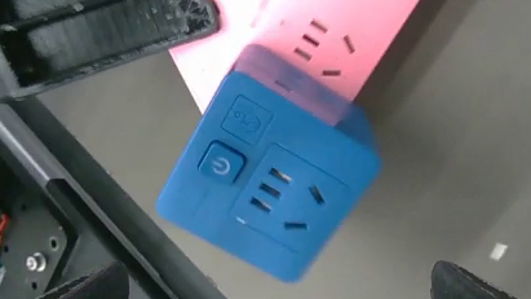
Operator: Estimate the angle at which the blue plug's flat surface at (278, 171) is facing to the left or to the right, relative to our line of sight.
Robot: left by 4 deg
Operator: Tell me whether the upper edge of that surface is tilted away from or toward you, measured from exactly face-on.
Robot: toward
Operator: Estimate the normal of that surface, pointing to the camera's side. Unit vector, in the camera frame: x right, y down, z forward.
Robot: x=-0.08, y=0.24, z=-0.97
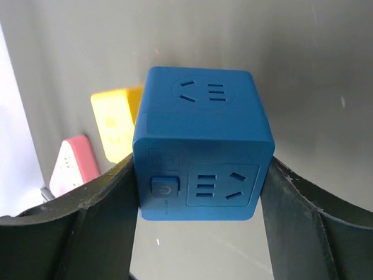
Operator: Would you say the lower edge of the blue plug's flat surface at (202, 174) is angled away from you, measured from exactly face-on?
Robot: yes
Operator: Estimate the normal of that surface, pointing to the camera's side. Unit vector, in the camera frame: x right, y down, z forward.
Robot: x=-0.01, y=0.63, z=-0.77
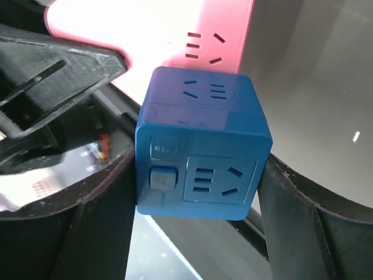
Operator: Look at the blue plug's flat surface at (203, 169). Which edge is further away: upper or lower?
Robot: lower
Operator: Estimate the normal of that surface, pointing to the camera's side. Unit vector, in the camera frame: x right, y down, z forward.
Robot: x=-0.03, y=0.51, z=-0.86
